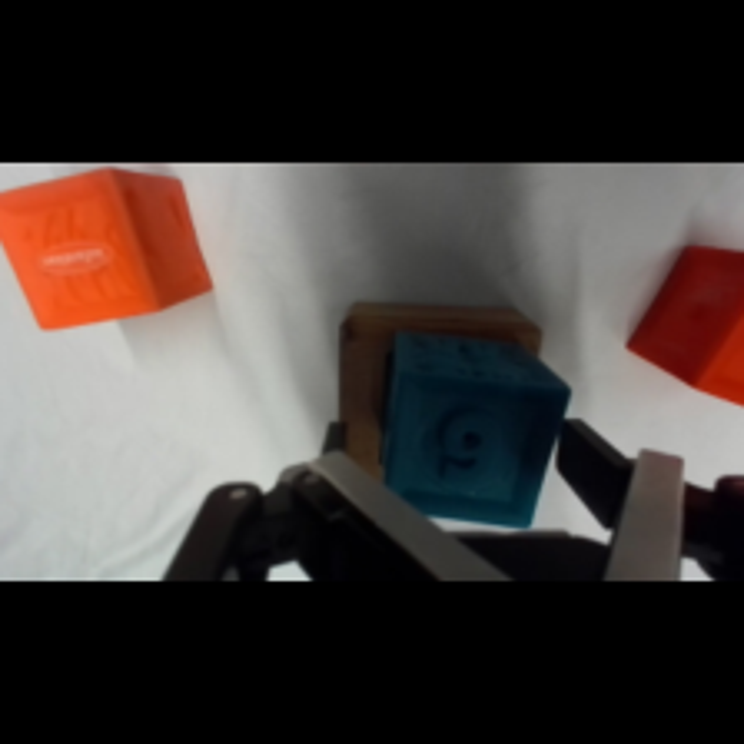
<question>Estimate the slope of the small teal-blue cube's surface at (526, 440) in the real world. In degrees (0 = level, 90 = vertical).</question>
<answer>3 degrees.</answer>
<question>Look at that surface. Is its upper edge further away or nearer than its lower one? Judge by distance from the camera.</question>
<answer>Nearer.</answer>
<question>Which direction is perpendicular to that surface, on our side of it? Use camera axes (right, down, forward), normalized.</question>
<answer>[-0.10, 0.30, -0.95]</answer>
